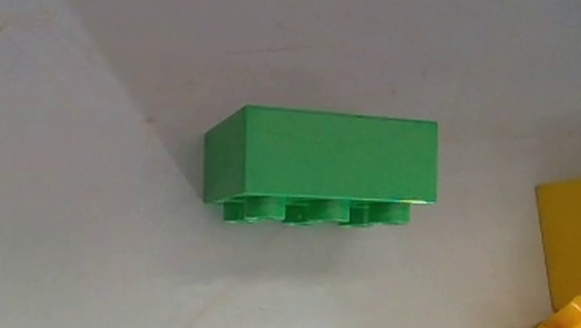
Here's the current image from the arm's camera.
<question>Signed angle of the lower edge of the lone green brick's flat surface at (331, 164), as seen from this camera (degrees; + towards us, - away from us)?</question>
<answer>8</answer>
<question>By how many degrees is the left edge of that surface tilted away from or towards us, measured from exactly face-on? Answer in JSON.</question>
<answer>{"direction": "towards", "degrees": 27}</answer>
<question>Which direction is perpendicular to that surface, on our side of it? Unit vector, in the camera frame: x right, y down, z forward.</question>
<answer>(0.39, -0.13, -0.91)</answer>
